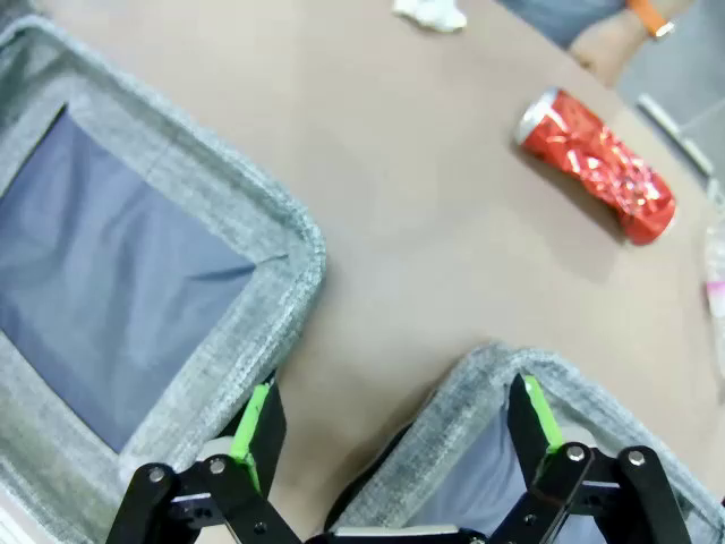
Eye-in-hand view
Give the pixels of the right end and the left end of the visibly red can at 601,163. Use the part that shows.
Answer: 665,228 and 531,103
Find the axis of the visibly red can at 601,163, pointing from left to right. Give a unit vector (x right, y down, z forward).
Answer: x=0.80, y=0.60, z=-0.02
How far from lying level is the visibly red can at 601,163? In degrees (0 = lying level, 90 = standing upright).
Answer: 0 degrees
